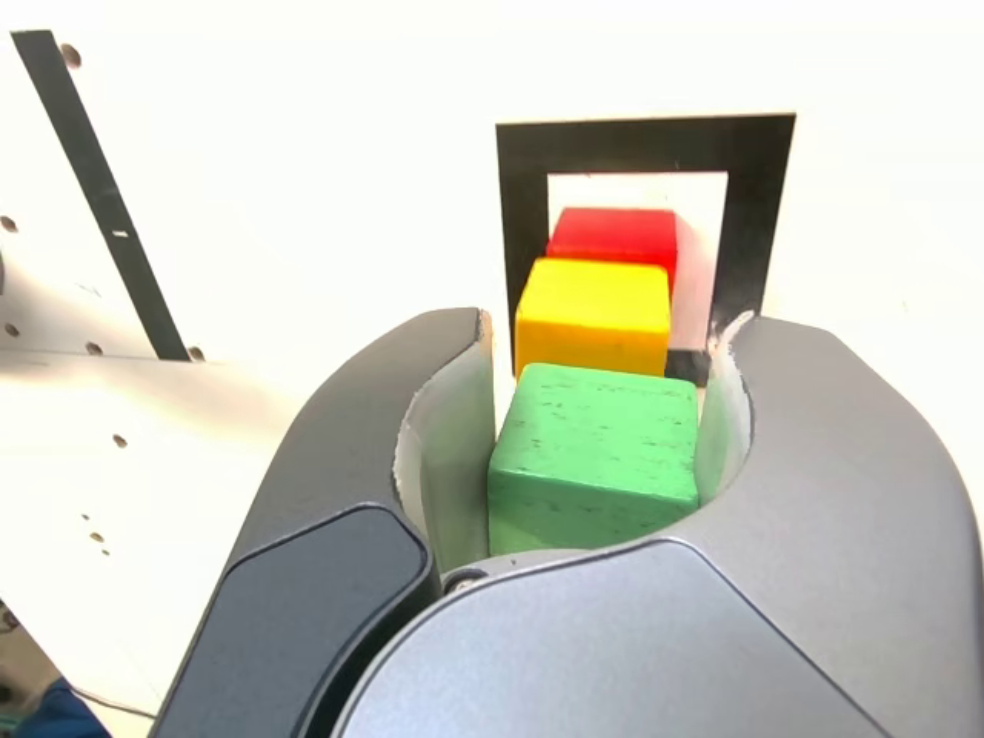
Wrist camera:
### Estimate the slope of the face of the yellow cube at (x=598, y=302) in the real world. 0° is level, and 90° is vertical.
87 deg

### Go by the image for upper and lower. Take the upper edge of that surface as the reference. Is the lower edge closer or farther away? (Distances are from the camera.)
closer

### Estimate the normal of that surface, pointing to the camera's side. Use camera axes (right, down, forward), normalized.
x=-0.03, y=-0.81, z=-0.59

